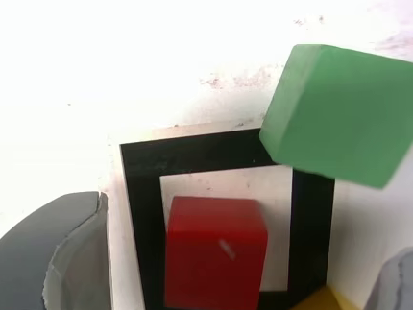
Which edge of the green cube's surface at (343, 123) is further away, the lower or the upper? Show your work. Normal (right, down, forward): (0.02, 0.26, -0.97)
Result: the lower edge
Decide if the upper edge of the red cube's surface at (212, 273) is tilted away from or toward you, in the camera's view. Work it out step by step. Normal (right, down, forward): (0.02, 0.25, -0.97)
Result: toward me
